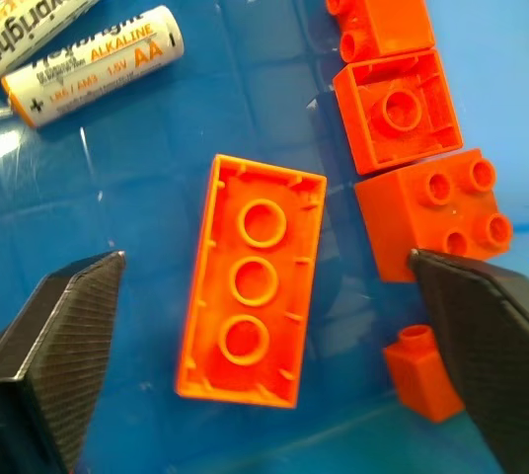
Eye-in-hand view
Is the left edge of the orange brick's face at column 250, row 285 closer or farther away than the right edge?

closer

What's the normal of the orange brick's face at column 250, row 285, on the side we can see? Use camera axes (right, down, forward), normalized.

[0.29, -0.13, -0.95]

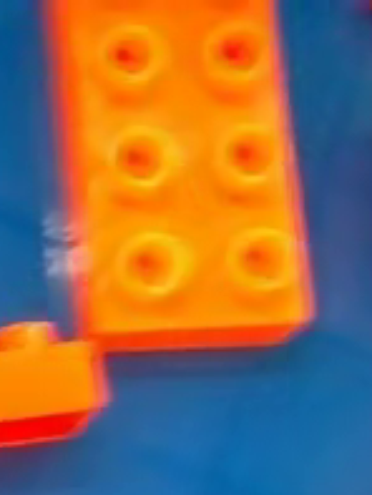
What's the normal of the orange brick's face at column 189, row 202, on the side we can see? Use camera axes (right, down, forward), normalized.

[0.33, -0.39, -0.86]

